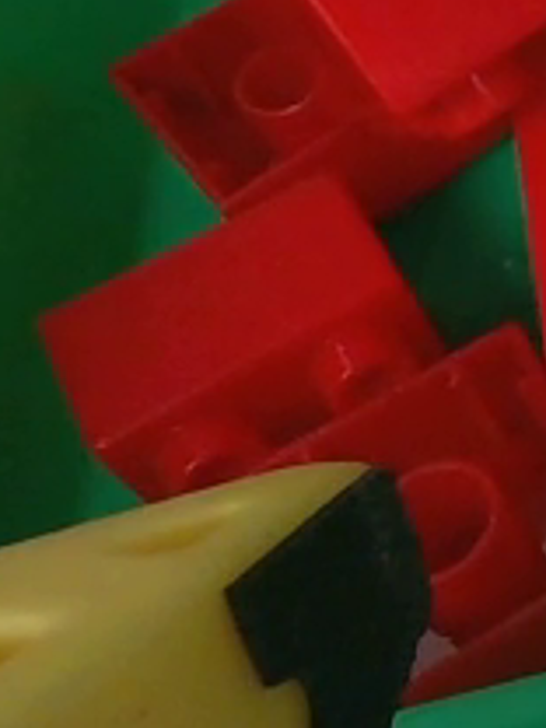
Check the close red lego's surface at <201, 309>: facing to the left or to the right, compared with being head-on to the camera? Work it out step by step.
Normal (right, down, forward): [-0.38, -0.45, -0.81]
Result: to the left

